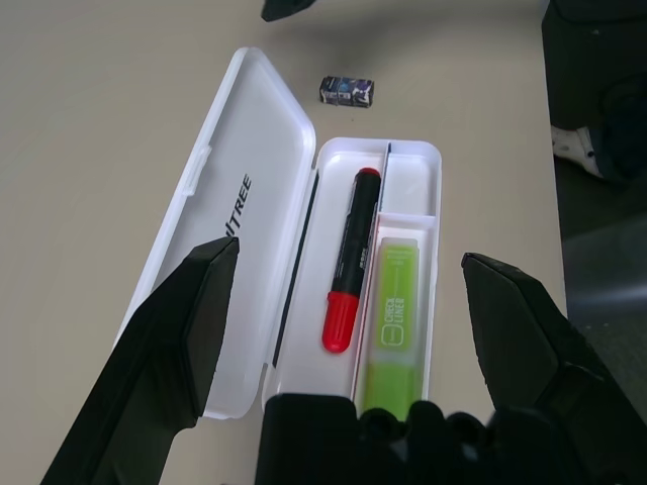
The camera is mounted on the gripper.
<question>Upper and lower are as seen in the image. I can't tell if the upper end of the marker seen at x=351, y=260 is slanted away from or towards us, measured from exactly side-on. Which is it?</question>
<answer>Away from us.</answer>
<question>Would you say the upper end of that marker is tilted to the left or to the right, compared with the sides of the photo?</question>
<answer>To the right.</answer>
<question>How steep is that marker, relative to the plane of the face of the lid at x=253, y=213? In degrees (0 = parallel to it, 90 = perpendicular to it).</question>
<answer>1 degree.</answer>
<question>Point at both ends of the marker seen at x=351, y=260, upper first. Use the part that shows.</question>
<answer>x=369, y=168 and x=334, y=353</answer>
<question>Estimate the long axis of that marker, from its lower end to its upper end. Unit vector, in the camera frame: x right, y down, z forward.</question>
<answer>(0.20, -0.88, 0.43)</answer>
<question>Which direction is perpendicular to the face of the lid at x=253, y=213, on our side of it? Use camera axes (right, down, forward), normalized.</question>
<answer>(0.87, -0.07, -0.49)</answer>
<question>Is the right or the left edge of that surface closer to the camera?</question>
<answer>The left edge.</answer>
